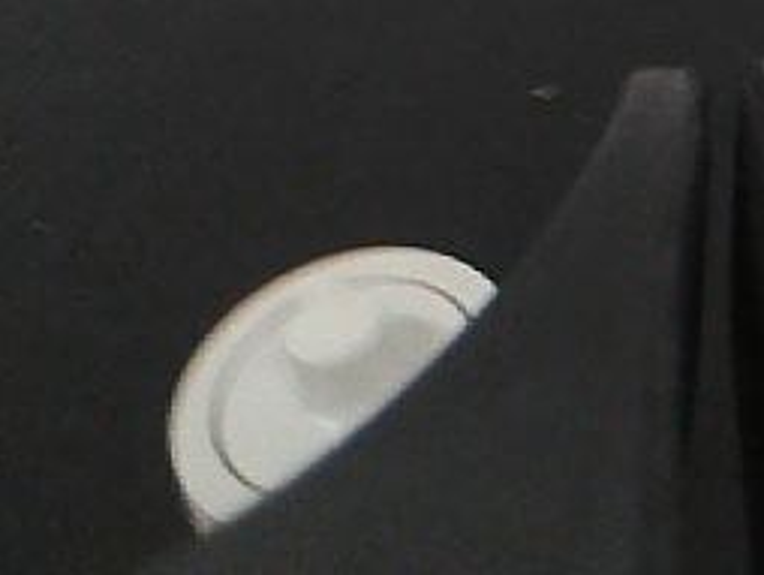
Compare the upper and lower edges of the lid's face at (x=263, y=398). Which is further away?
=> Upper.
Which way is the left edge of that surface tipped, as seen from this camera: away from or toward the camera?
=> Away.
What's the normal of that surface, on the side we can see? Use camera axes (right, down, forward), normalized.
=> (-0.31, -0.60, -0.74)
